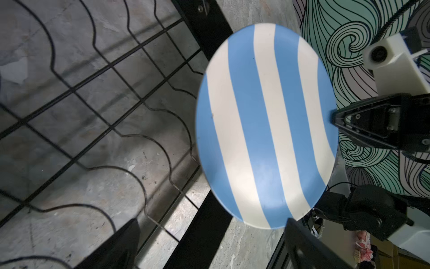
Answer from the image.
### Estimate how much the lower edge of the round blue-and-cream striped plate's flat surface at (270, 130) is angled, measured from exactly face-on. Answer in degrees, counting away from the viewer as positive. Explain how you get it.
Normal (right, down, forward): x=0.40, y=0.03, z=-0.91
Result: 1

